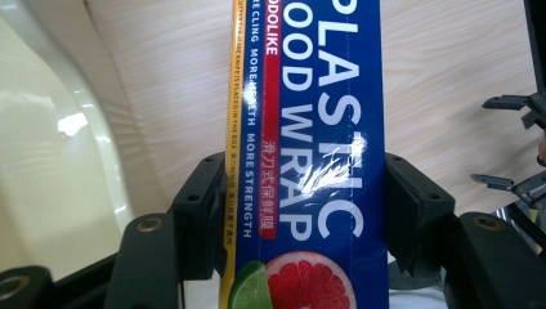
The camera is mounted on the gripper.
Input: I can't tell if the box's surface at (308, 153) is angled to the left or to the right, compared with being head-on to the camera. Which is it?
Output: right
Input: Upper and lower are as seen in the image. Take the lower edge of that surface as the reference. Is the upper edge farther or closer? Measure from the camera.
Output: farther
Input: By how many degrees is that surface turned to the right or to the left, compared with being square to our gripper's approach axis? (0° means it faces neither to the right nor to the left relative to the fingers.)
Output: right by 5°
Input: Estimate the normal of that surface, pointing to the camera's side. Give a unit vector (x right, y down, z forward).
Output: [0.08, -0.18, -0.98]
